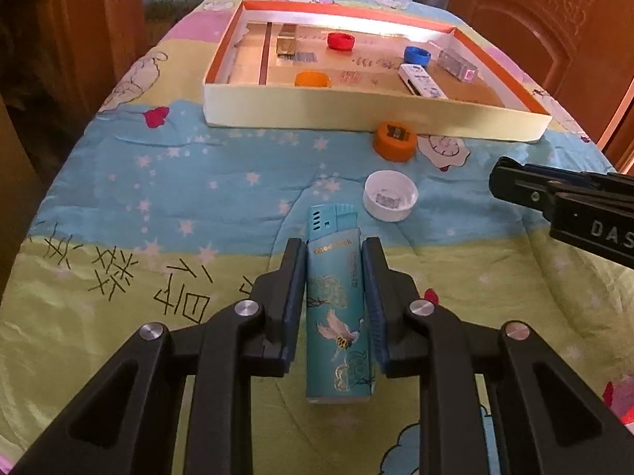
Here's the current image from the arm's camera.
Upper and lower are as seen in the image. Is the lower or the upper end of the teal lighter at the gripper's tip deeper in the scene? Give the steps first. Ends: upper (x=334, y=204); lower (x=339, y=402)
Axis, lower to upper (right, down, forward): x=0.01, y=-0.89, z=0.46
Result: the upper end
